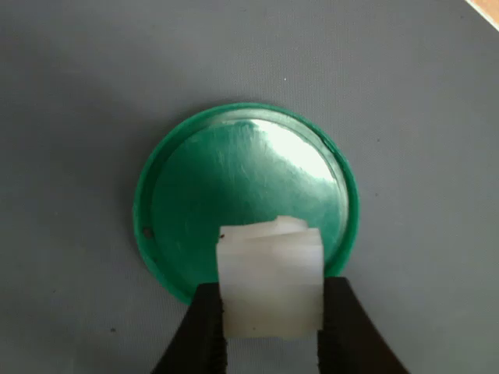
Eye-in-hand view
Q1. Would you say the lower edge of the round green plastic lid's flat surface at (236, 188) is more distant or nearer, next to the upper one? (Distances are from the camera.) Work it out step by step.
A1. Normal (right, down, forward): [0.06, 0.22, -0.97]
Result: More distant

